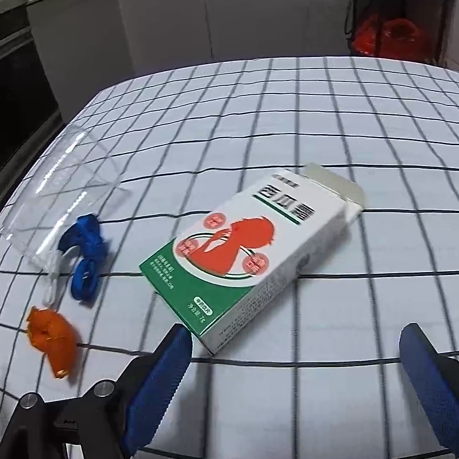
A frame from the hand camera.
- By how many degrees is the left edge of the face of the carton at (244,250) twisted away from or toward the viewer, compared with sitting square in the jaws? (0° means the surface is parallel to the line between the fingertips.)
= Toward by 1 degree.
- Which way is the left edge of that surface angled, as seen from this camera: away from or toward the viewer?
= Away.
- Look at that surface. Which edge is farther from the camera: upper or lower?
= Upper.
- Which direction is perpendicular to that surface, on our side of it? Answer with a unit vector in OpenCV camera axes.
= (-0.16, -0.64, -0.75)
